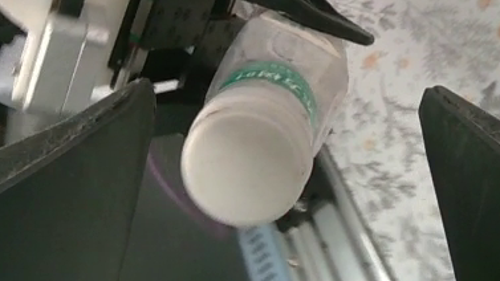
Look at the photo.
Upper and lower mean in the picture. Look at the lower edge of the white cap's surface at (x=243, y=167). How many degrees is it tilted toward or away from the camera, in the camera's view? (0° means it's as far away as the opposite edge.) away by 18 degrees
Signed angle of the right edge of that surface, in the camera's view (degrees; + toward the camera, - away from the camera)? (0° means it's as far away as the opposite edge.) 4
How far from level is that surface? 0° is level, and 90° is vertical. 54 degrees
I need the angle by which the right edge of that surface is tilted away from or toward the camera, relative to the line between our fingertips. away by 1 degree
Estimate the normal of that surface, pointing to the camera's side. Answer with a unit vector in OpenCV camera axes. x=-0.06, y=0.27, z=-0.96
